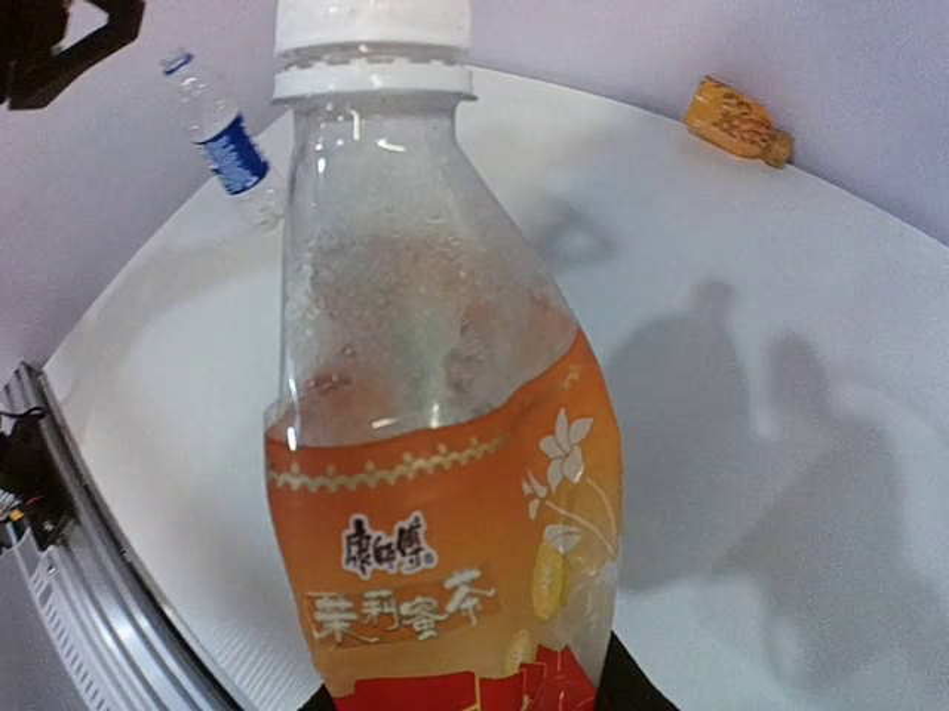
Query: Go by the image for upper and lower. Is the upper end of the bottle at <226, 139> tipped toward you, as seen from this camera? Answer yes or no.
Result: Yes.
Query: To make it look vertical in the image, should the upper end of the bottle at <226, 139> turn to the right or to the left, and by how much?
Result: Turn it right by 29°.
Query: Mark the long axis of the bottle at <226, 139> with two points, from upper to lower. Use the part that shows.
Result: <177, 50> and <276, 226>
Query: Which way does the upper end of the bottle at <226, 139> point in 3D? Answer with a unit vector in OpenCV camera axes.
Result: x=-0.18, y=-0.54, z=-0.82
